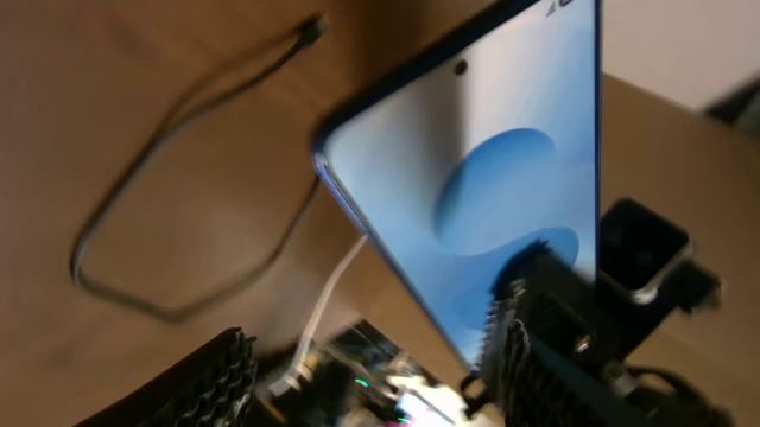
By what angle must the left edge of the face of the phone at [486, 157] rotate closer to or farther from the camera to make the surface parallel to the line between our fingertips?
Turn it 24 degrees farther from the camera
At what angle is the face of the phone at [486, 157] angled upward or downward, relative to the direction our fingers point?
12 degrees downward
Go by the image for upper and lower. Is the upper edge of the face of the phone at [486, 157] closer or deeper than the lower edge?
Closer
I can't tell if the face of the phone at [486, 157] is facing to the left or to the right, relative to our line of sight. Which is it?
To the right
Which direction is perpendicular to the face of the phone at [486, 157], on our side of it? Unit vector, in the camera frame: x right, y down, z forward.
[0.39, 0.57, -0.72]
